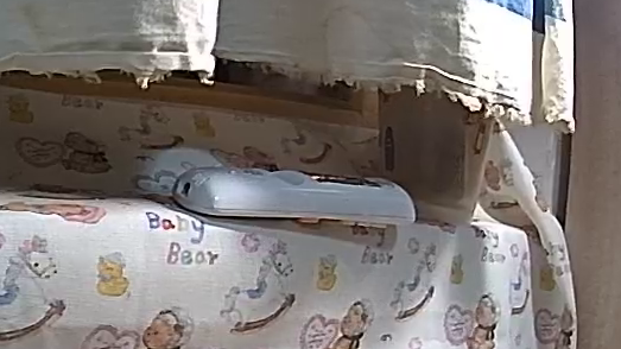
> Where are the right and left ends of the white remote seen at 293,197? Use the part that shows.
415,204 and 170,192
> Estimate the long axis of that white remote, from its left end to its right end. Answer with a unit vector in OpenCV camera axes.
(0.83, 0.03, 0.56)
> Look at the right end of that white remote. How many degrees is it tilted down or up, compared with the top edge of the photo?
3 degrees down.
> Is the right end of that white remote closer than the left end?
Nope.
